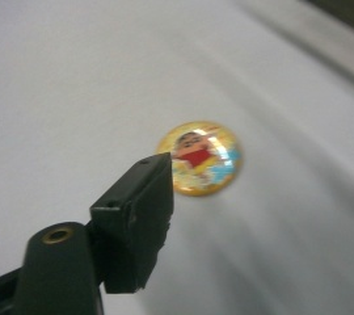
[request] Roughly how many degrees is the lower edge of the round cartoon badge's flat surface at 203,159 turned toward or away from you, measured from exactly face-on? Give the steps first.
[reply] Normal (right, down, forward): (-0.14, -0.49, -0.86)
Result: 29° toward
